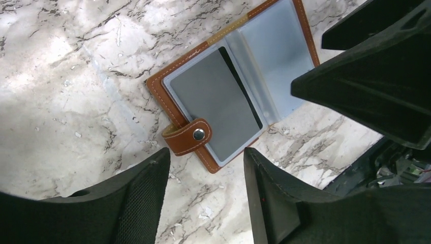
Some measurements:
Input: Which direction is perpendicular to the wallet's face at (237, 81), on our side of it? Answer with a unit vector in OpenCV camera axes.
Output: [0.36, 0.21, -0.91]
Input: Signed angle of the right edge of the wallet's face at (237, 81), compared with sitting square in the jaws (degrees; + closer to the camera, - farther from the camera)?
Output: -21
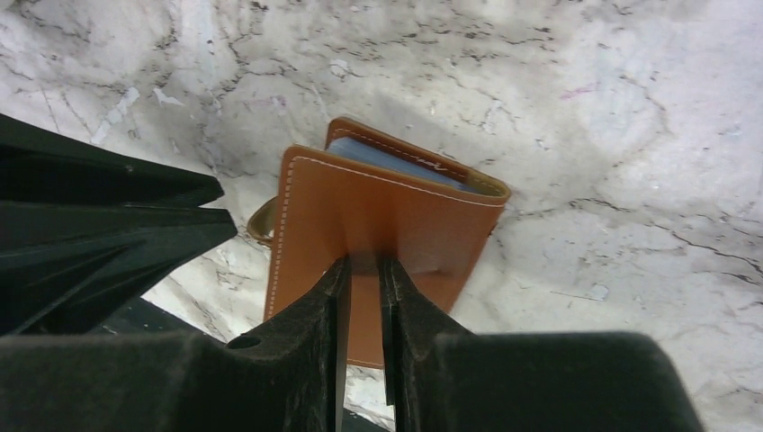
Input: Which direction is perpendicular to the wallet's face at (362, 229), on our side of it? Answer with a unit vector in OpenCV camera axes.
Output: [-0.07, 0.56, -0.83]
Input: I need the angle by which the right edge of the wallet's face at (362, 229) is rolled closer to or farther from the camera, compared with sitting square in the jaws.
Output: 4° closer to the camera.
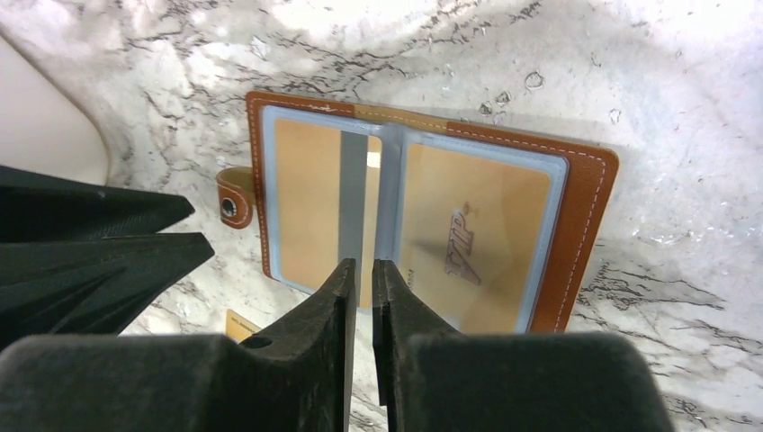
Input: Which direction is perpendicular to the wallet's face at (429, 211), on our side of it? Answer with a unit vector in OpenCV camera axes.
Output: [-0.41, 0.34, -0.85]
